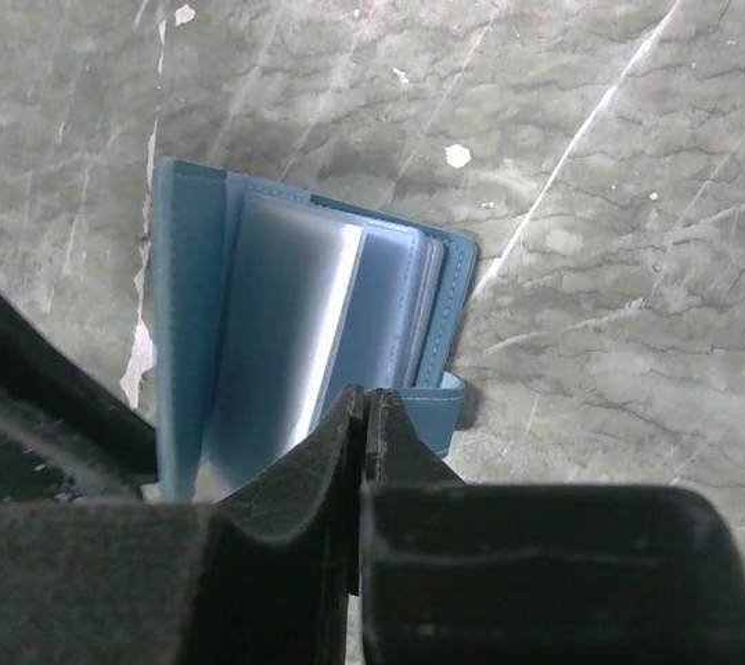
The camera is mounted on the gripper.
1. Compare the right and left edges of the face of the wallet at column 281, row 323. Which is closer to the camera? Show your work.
Normal (right, down, forward): (-0.47, 0.09, -0.88)
Result: Right.
